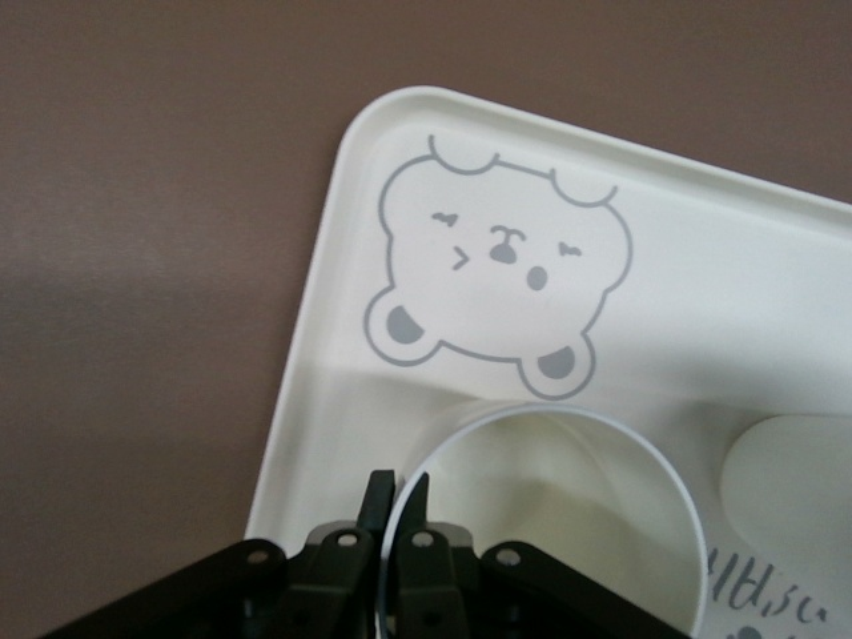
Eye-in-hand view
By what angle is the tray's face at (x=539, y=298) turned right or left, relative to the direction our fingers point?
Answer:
5° right.
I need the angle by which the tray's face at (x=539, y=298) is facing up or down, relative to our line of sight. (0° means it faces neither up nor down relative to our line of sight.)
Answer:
2° up.
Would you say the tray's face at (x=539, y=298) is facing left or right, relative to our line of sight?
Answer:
Right.
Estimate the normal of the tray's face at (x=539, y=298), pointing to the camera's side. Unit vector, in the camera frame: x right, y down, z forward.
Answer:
[0.08, 0.00, -1.00]
